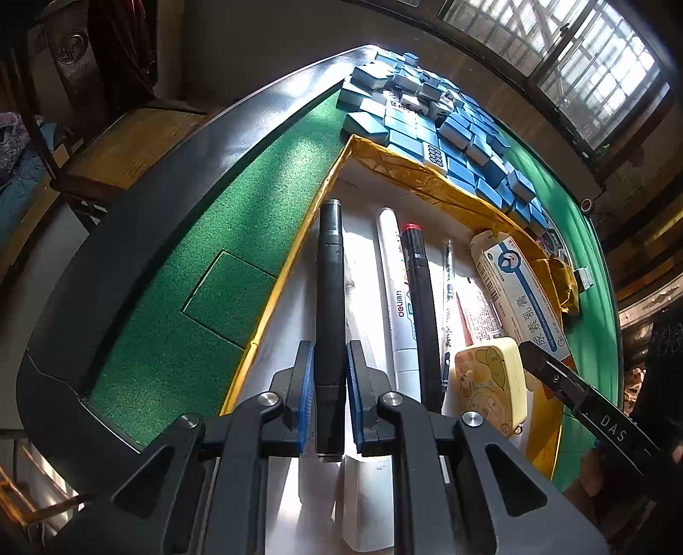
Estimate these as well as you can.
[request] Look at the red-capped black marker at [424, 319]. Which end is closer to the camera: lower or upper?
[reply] The lower end
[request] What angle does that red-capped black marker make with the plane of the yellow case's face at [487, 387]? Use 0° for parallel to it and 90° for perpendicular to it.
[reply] 12°
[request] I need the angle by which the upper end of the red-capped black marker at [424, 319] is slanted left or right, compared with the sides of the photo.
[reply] 7° left
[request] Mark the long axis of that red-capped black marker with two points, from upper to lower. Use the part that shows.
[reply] [408, 223] and [432, 414]
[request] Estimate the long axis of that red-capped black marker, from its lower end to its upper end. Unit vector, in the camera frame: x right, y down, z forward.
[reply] [-0.03, -0.90, 0.43]
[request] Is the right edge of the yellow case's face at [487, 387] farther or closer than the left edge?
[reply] Closer
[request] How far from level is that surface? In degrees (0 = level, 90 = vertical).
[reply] 89°
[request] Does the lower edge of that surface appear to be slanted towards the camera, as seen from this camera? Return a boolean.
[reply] False
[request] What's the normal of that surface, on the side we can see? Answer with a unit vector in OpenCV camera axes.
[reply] [-0.93, 0.09, -0.37]
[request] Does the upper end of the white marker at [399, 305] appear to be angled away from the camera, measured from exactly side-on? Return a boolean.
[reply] True
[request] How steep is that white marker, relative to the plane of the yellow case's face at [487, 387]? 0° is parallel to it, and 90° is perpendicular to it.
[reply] 11°
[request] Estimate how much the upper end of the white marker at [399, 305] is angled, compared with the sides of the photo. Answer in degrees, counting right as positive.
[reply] -7
